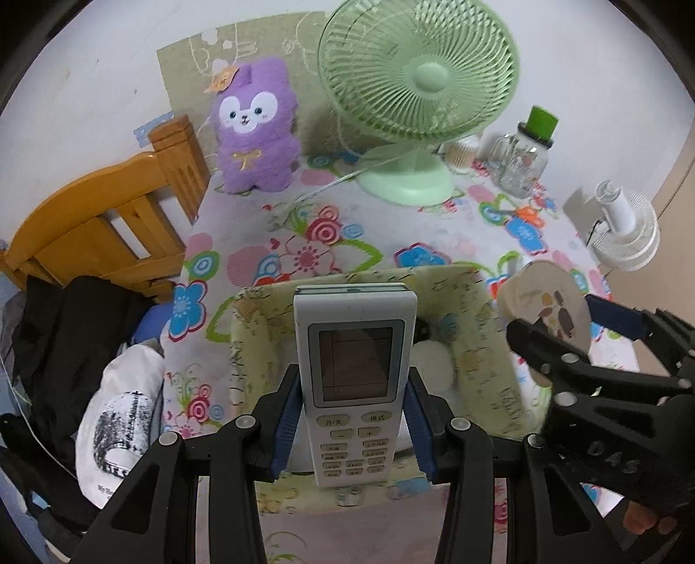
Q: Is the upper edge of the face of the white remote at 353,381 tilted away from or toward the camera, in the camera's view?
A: Toward.
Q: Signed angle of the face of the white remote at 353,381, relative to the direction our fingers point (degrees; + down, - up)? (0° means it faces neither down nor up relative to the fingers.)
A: 5
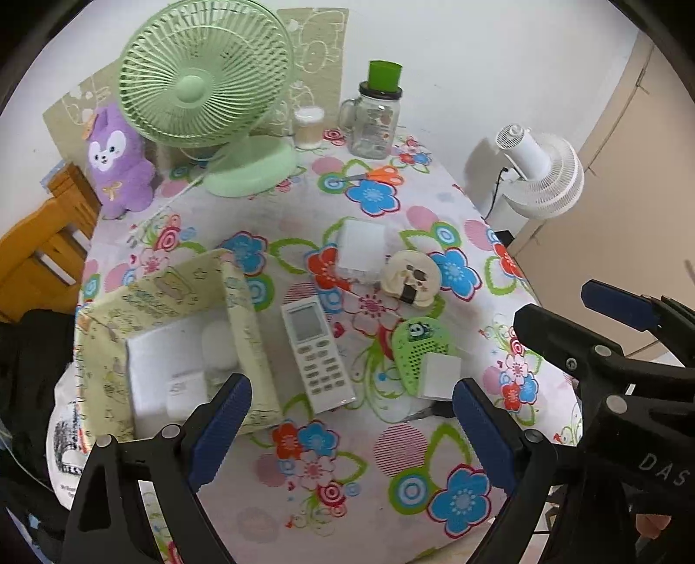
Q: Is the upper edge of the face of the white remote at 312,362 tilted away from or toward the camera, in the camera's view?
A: Away.
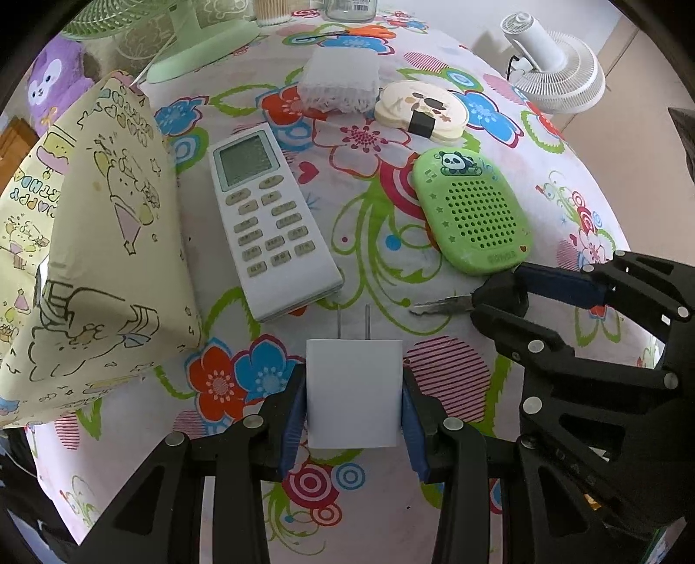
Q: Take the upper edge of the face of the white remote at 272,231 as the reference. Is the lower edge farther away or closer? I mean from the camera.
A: Closer.
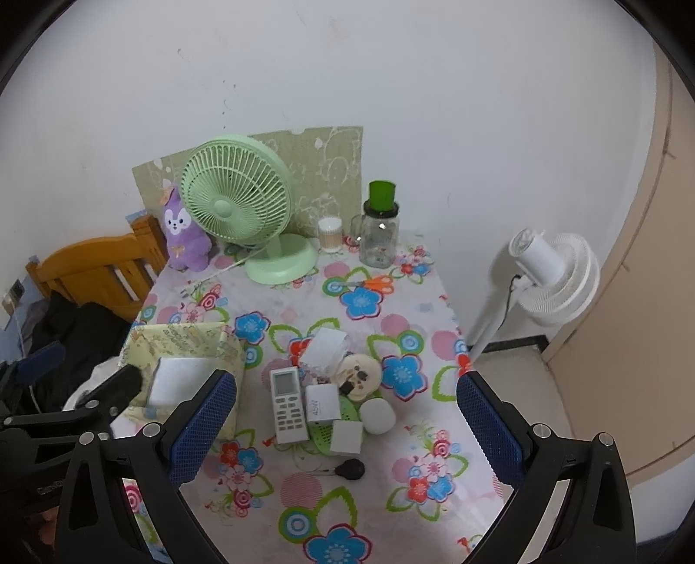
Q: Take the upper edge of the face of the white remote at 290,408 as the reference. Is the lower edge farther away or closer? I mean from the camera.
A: Closer.
